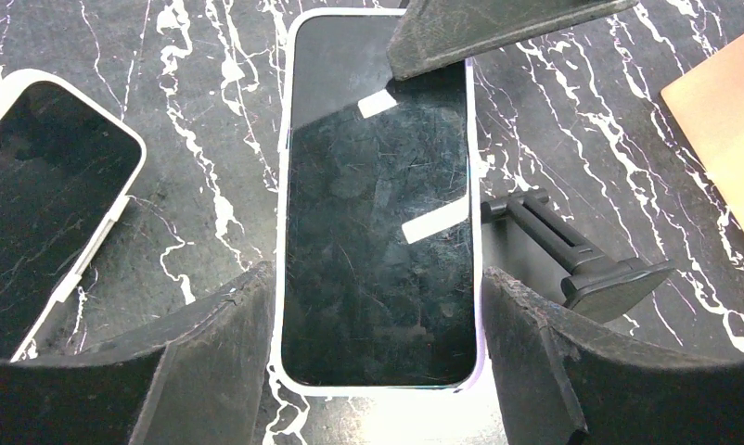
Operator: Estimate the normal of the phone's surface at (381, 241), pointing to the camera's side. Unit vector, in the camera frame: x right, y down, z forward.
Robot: [-0.04, -0.15, -0.99]
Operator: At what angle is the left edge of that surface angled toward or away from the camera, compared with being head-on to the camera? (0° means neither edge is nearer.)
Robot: 1 deg away
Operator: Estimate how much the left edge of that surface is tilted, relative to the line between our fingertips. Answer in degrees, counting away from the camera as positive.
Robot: 0
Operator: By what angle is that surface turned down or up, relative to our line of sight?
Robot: 6 deg up
